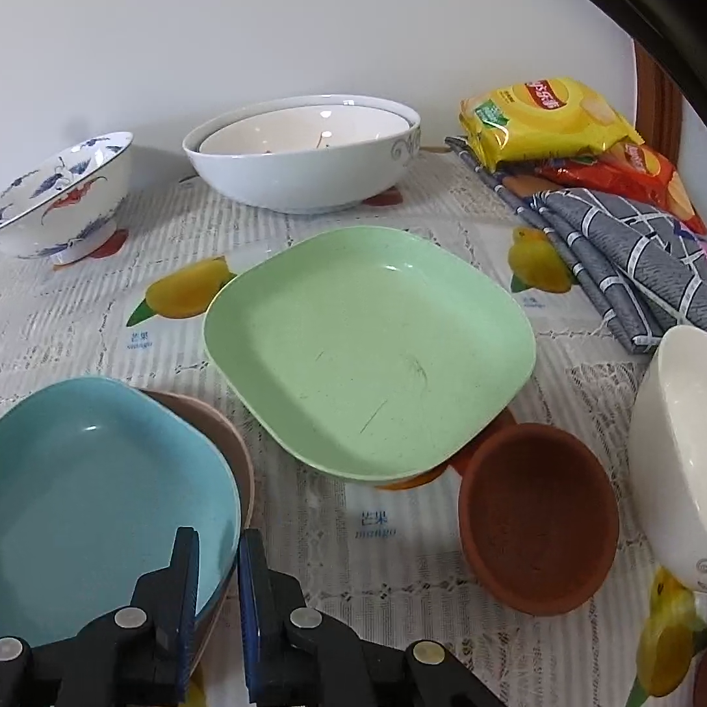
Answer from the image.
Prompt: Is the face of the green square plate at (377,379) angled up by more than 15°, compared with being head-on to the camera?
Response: Yep.

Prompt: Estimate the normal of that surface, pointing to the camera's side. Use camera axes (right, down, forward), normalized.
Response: [0.00, -0.65, -0.76]

